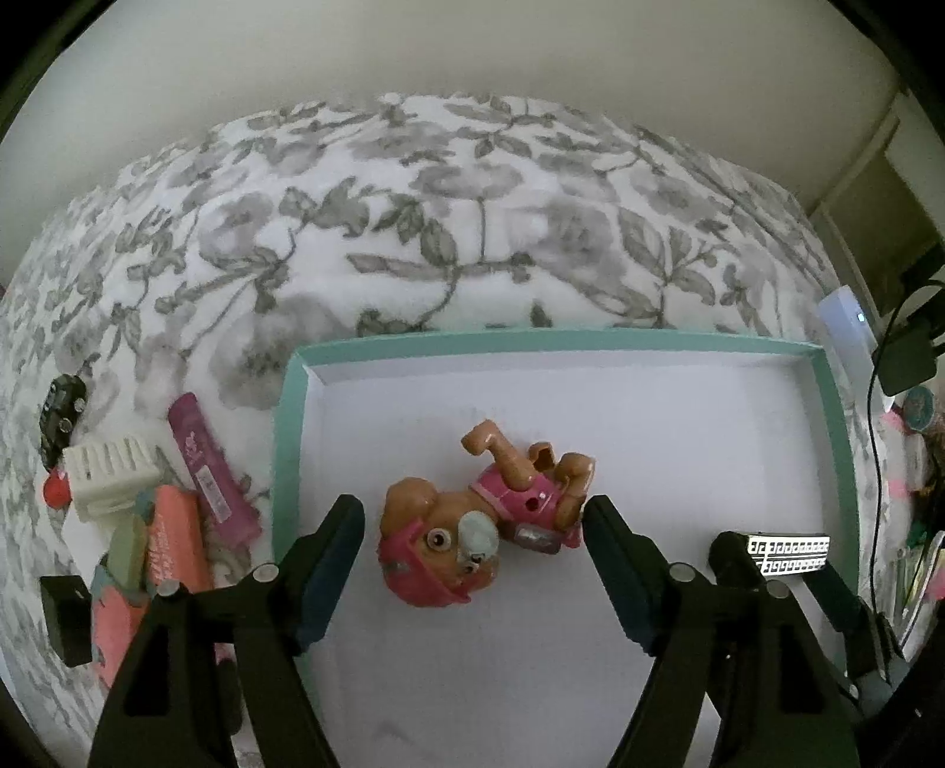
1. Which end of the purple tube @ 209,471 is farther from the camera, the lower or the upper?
The upper end.
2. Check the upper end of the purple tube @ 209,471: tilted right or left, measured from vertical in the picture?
Left.
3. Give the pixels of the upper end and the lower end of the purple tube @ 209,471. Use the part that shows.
178,397 and 247,543
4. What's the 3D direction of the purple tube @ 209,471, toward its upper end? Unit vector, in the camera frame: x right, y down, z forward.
(-0.66, -0.72, 0.24)
